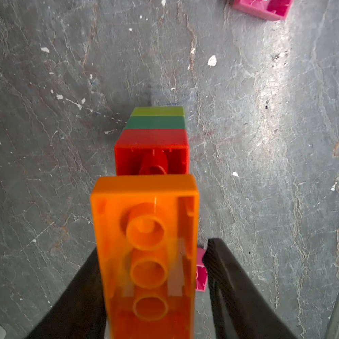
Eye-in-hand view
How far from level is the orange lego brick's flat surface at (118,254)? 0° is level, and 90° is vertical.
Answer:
8 deg.
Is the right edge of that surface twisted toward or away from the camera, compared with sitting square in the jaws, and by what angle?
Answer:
4 deg away from the camera.
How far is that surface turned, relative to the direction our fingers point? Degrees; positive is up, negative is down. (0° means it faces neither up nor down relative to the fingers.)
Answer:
13
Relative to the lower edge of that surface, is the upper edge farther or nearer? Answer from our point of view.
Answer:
Nearer.
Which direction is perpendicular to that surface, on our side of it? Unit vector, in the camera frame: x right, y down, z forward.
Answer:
x=0.10, y=0.40, z=-0.91
